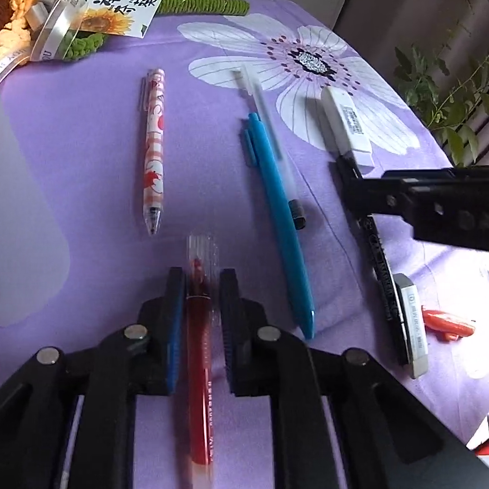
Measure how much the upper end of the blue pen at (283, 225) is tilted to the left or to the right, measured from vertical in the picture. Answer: Left by 15°
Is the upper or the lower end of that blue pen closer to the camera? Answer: Lower
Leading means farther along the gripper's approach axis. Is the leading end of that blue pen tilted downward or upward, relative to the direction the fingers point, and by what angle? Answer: Up by 45°
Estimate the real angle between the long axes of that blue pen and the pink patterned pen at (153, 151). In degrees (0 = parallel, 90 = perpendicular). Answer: 2°
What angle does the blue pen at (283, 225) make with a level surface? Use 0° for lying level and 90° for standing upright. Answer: 0°
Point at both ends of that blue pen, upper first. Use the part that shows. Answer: (250, 113) and (309, 339)
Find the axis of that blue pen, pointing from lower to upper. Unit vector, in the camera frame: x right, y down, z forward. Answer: x=-0.18, y=-0.92, z=0.35
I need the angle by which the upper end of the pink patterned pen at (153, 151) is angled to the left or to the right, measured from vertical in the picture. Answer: Right by 1°
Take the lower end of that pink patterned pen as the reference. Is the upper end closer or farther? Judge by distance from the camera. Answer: Farther
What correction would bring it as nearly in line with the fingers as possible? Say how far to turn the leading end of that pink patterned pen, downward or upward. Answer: Turn it down by 45°
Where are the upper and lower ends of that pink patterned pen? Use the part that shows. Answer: (157, 68) and (153, 235)
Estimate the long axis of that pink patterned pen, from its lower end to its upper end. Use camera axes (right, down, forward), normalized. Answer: x=-0.15, y=-0.93, z=0.35
